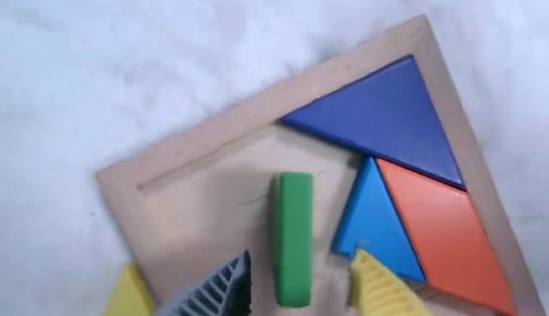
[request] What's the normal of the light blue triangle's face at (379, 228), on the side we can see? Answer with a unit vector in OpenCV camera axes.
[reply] [0.03, -0.04, -1.00]
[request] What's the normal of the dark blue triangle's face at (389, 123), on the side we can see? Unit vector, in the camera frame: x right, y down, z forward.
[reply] [0.06, -0.06, -1.00]
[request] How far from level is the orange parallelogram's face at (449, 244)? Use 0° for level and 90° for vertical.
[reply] 1°
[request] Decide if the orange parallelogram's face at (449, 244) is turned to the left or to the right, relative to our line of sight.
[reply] Right
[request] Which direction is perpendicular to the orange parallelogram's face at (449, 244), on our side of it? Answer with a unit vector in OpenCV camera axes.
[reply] [0.08, -0.04, -1.00]
